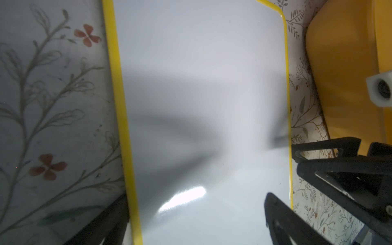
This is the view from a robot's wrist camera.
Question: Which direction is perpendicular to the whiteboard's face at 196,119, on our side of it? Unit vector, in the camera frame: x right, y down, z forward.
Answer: [0.48, 0.06, -0.88]

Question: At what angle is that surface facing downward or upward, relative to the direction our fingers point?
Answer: 23 degrees up

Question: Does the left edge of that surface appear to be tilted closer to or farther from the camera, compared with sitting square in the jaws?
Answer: Closer

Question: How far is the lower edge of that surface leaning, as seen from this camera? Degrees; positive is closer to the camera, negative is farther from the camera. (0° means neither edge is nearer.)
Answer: -3

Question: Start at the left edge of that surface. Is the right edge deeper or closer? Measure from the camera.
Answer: Deeper

